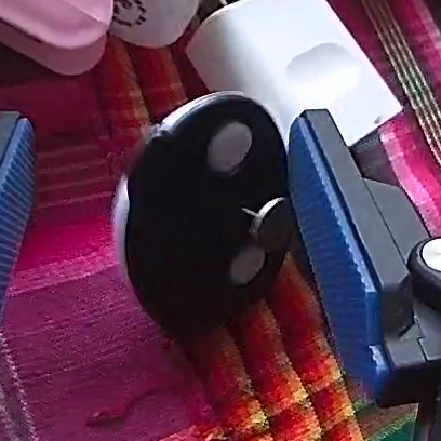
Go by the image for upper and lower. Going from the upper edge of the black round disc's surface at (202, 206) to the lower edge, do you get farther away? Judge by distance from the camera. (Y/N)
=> Y
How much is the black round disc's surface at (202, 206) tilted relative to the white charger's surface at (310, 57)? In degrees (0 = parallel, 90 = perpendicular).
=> 27 degrees
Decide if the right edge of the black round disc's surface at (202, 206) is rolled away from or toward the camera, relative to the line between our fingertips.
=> away from the camera
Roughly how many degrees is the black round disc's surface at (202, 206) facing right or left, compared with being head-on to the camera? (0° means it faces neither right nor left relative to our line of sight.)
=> right by 18 degrees
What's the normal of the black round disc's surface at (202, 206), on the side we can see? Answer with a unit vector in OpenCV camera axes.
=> (0.33, 0.23, -0.92)
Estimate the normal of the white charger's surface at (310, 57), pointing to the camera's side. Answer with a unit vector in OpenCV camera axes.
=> (0.37, -0.23, -0.90)
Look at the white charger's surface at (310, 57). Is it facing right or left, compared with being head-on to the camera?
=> right
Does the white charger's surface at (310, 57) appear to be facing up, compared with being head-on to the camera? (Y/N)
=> Y
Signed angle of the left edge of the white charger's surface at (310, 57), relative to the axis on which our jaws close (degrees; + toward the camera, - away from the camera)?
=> 16
